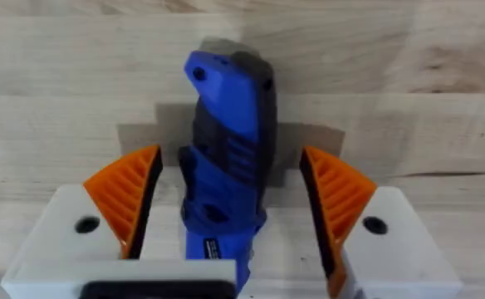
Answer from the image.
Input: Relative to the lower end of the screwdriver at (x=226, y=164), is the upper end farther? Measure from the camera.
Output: No.
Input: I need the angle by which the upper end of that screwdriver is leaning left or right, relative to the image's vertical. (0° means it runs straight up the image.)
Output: 6 degrees right.
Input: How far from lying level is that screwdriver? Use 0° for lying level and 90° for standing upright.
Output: 5 degrees.
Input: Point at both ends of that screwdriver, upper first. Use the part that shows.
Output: (x=239, y=41) and (x=212, y=293)
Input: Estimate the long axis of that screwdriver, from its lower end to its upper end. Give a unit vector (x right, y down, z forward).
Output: x=0.12, y=-0.89, z=-0.44
